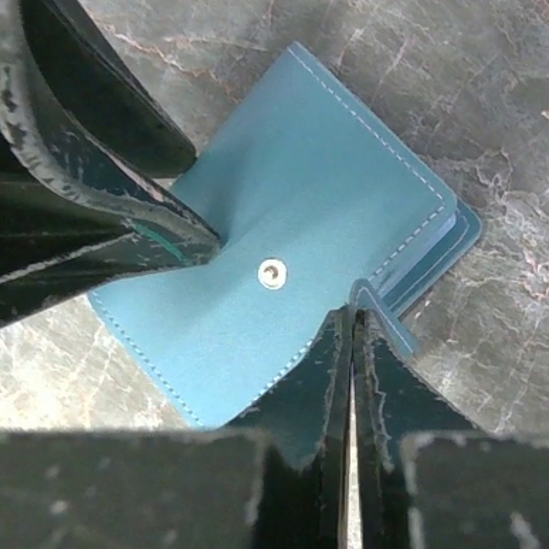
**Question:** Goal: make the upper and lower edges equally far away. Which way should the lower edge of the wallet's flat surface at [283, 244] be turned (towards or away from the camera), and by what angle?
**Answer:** 0°

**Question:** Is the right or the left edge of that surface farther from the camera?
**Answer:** Left

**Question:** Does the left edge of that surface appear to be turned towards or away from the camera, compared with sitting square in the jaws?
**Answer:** Away

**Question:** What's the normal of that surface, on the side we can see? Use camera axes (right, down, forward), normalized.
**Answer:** [-0.43, 0.04, -0.90]

